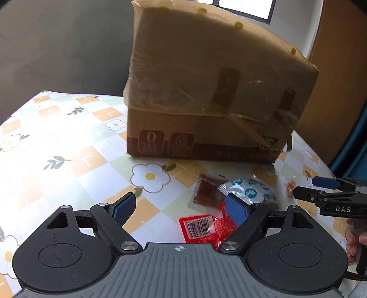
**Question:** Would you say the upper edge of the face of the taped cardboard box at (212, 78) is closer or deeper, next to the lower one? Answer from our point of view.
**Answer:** Closer

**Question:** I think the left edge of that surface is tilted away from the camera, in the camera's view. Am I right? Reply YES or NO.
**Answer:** NO

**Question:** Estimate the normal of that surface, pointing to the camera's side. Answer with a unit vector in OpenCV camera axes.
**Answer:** (0.15, 0.64, -0.76)

